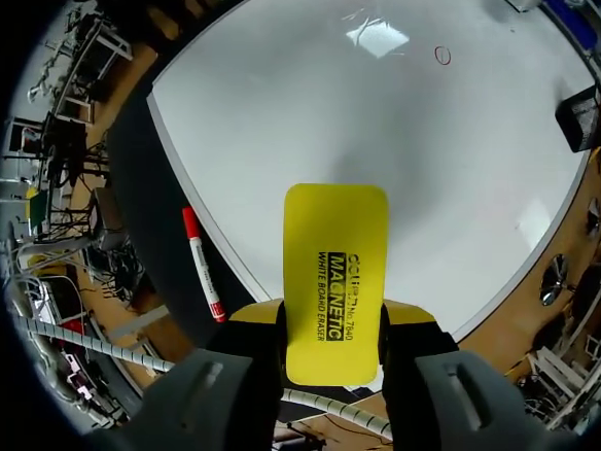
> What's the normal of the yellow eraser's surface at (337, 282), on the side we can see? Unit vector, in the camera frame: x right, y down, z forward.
(-0.09, -0.09, -0.99)
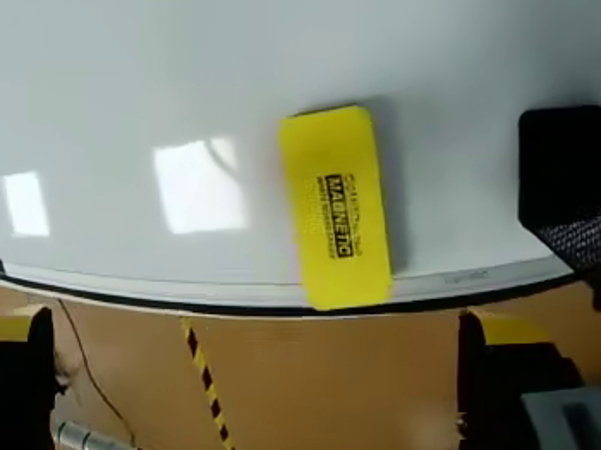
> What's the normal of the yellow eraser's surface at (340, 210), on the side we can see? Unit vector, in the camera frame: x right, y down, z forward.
(-0.17, 0.32, -0.93)
